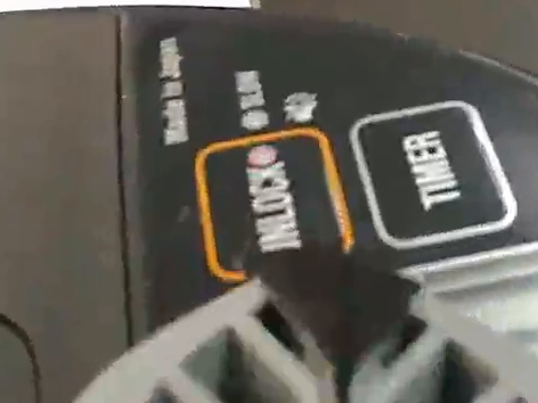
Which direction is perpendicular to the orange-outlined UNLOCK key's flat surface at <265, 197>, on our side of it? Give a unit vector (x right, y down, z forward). (-0.11, -0.63, -0.77)
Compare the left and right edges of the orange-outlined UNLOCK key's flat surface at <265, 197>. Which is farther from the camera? Left
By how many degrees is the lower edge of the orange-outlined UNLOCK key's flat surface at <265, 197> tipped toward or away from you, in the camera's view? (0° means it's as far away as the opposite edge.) 39° toward
